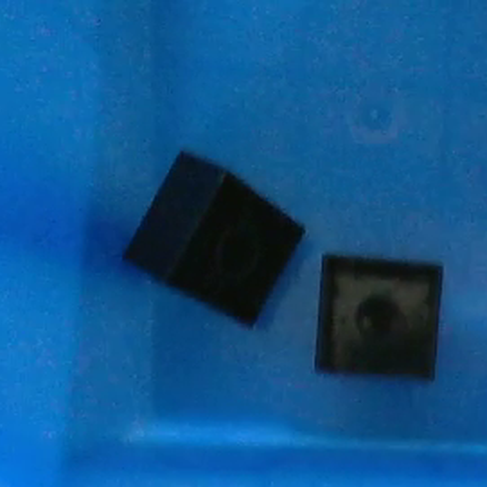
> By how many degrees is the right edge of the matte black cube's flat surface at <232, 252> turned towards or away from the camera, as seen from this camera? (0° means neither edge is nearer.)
36° away
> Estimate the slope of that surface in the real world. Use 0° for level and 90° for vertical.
53°
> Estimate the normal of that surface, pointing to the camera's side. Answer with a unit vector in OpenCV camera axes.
x=0.58, y=0.27, z=-0.77
